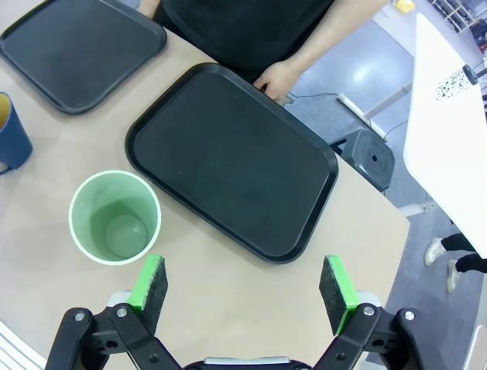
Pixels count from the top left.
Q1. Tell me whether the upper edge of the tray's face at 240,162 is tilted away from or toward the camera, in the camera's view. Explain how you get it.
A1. Normal (right, down, forward): [0.33, -0.28, -0.90]
Result: away

